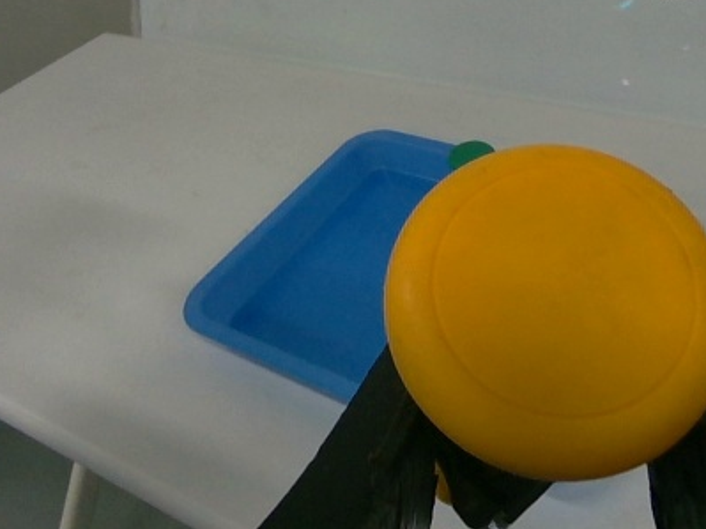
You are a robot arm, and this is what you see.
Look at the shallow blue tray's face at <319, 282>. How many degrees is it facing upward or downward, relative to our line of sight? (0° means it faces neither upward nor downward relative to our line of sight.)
upward by 45°
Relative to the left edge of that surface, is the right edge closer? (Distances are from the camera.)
yes
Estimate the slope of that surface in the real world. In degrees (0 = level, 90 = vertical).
0°
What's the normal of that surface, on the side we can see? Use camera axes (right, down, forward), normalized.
[-0.22, -0.70, -0.68]
